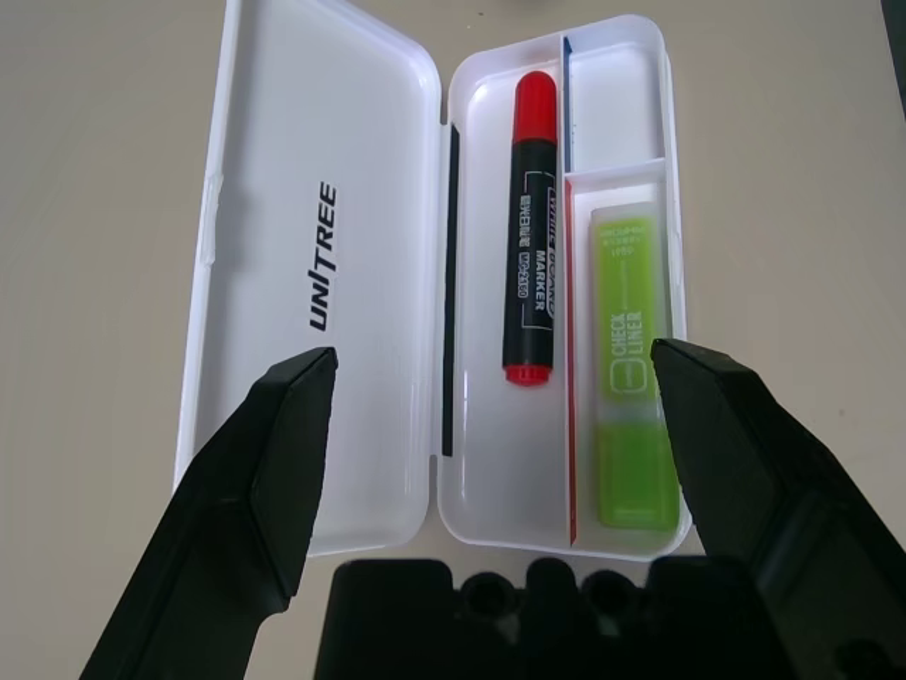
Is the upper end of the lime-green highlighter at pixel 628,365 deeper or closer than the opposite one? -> deeper
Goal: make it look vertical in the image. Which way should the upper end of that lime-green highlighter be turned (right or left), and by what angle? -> turn it 1 degree right
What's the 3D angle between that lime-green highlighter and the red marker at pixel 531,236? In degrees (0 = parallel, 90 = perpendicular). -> 1 degree
